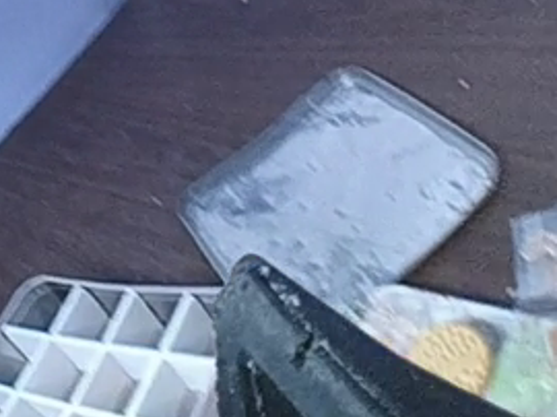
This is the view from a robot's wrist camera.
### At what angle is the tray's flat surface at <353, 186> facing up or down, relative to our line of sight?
Up by 39 degrees.

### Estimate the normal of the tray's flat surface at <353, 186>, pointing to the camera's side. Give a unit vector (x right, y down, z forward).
[-0.35, -0.59, -0.73]

